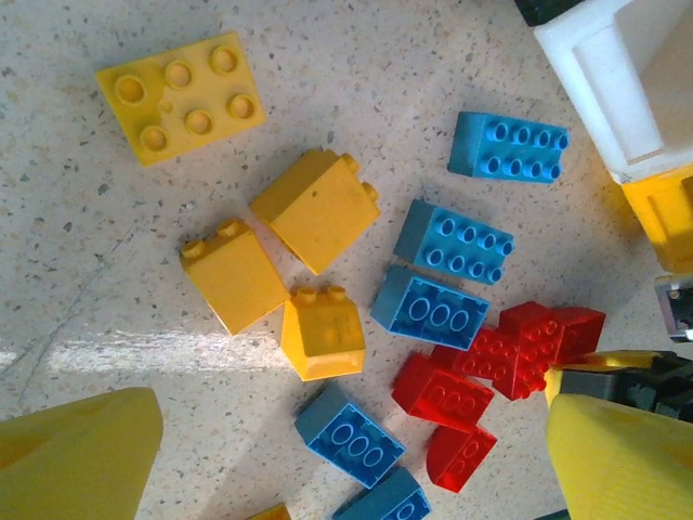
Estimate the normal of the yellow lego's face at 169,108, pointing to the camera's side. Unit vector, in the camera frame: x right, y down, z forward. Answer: x=0.46, y=0.31, z=-0.83
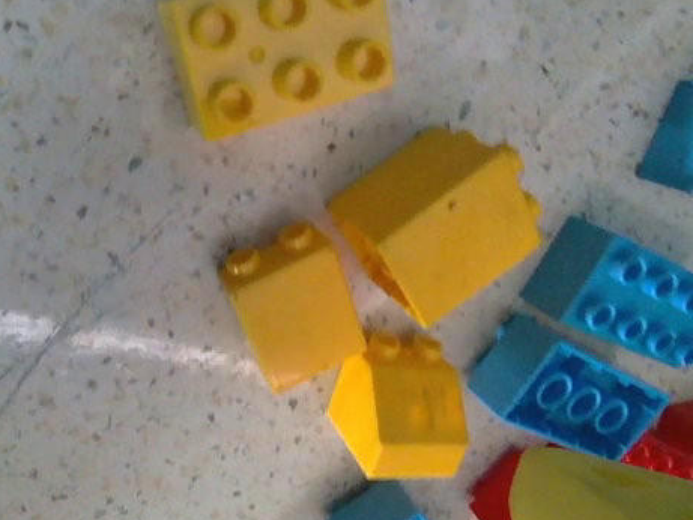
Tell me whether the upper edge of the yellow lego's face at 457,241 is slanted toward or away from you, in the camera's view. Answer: toward
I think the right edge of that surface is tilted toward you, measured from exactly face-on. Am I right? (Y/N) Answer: N
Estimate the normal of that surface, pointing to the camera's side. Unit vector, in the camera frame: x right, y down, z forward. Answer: x=0.42, y=0.39, z=-0.82
